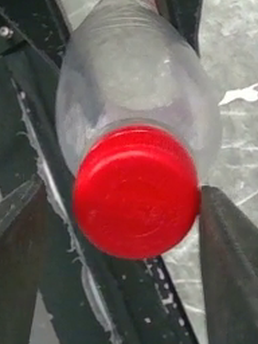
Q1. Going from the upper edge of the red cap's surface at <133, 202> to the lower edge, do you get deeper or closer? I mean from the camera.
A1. deeper

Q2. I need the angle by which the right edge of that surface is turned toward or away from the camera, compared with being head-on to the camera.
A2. toward by 3°

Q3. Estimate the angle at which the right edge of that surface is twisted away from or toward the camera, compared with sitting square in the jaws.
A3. toward by 2°

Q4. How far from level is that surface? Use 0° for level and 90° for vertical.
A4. 28°

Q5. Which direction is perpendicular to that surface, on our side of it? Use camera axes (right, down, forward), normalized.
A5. (-0.06, 0.37, -0.93)

